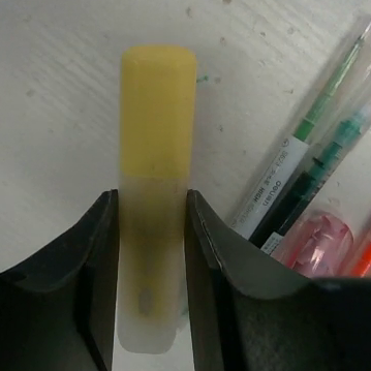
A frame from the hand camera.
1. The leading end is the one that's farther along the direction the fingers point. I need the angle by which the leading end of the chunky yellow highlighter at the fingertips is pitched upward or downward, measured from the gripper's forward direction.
54 degrees up.
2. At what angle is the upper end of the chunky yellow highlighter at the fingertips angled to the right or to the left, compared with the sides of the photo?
2 degrees right.
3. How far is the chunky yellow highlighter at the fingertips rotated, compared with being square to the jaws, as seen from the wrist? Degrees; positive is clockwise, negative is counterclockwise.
2
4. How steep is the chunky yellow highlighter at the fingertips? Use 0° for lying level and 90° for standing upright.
3 degrees.
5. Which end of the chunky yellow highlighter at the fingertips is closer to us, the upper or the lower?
Upper.
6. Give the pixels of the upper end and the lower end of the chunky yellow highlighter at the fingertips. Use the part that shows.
(158, 44) and (147, 353)
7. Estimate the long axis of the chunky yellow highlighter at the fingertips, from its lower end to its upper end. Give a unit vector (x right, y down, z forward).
x=0.06, y=-0.93, z=-0.36
